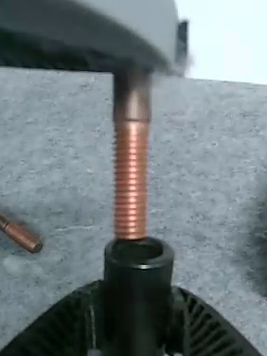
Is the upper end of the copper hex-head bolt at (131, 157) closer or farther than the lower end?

Closer.

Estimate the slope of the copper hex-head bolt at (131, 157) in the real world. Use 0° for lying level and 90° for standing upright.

72 degrees.

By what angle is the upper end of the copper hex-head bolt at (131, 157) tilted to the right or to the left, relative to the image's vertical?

To the left by 1 degree.

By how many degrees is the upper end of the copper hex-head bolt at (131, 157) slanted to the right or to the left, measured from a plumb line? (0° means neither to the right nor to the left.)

To the right by 7 degrees.

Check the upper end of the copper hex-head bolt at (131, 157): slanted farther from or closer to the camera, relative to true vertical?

Farther from the camera.

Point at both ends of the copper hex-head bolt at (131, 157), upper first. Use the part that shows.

(130, 72) and (132, 239)

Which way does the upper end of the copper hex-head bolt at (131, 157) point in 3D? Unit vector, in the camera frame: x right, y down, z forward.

x=-0.01, y=-0.95, z=-0.30

